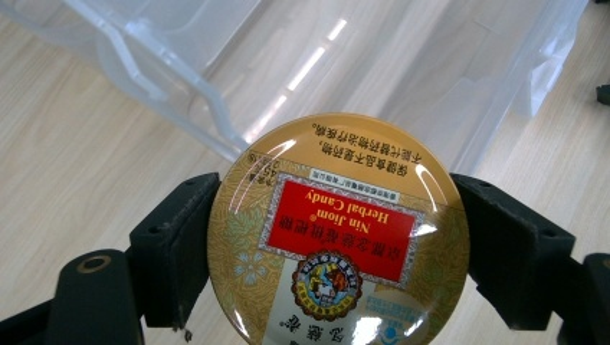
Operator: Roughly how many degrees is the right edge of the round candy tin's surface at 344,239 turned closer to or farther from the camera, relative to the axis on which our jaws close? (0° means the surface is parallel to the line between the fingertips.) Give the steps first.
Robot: Normal (right, down, forward): (0.00, -0.08, -1.00)
Line between the fingertips: (1.00, 0.00, 0.00)
Result: 0°
